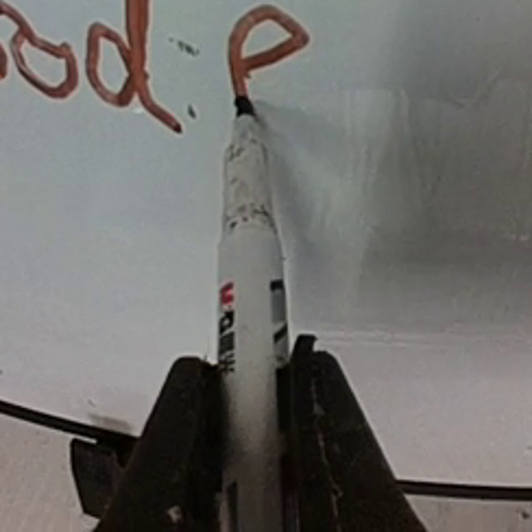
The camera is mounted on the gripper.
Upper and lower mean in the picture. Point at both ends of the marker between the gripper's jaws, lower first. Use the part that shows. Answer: (254, 531) and (246, 96)
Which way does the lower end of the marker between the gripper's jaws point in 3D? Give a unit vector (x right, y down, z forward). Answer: [0.03, 0.67, -0.74]
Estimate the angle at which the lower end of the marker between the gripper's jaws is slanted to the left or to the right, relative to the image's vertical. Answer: 1° right
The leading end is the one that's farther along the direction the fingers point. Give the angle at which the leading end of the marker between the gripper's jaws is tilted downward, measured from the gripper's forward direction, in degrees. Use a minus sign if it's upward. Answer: 3
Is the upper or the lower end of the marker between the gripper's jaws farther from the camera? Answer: upper
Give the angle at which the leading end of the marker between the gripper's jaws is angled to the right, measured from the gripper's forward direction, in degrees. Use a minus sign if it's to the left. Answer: -1
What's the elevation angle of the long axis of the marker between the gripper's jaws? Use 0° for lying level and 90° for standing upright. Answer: 28°
